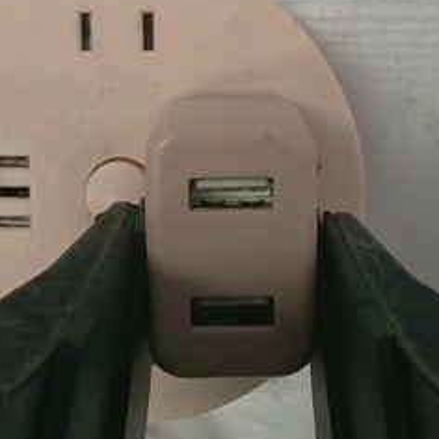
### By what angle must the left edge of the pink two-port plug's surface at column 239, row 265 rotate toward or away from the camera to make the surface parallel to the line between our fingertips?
Turn it 4 degrees toward the camera.

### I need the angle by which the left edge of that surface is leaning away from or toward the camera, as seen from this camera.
4 degrees away from the camera.

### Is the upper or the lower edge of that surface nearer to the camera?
The upper edge.

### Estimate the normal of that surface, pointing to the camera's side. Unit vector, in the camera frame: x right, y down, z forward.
[-0.09, 0.26, -0.96]

